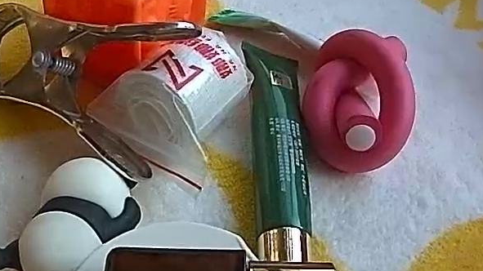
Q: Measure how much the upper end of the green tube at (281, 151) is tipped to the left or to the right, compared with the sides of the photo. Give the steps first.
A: Ends: upper (273, 41); lower (285, 262)
Result: left by 3 degrees
